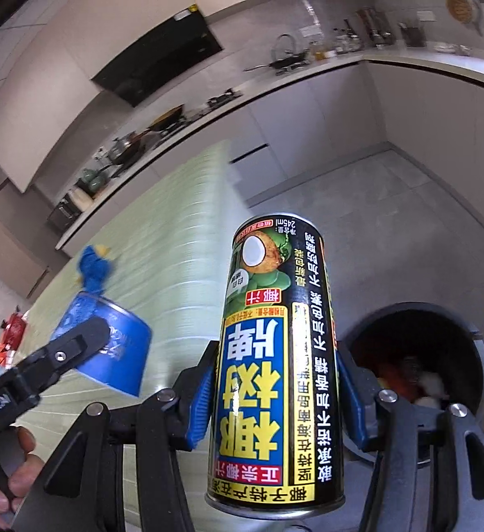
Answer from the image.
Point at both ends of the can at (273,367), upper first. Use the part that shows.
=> (274,213) and (272,517)
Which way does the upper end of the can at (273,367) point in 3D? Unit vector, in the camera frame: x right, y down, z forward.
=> x=0.08, y=-0.79, z=0.60
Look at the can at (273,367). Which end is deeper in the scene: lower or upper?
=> The upper end.
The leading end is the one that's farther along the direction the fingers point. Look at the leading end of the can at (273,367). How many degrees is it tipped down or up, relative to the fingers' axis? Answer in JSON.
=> {"direction": "up", "degrees": 41}
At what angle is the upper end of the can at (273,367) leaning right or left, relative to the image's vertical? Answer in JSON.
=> {"direction": "none", "degrees": 0}
